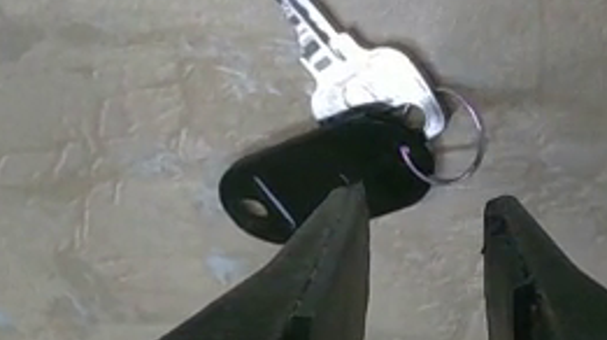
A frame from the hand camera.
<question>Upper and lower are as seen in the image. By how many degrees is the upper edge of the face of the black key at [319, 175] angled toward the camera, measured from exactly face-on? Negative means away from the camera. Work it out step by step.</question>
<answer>Normal (right, down, forward): x=-0.38, y=0.56, z=-0.73
Result: 38</answer>
